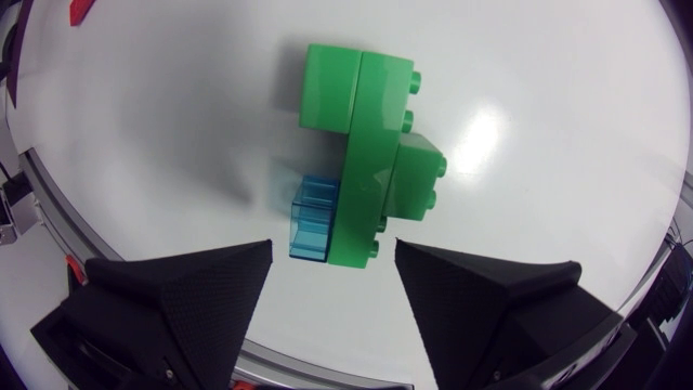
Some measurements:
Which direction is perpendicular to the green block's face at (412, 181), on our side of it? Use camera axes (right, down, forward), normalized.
x=-0.02, y=0.45, z=-0.89

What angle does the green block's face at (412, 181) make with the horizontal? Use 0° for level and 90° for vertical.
1°

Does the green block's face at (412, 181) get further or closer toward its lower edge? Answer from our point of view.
Further

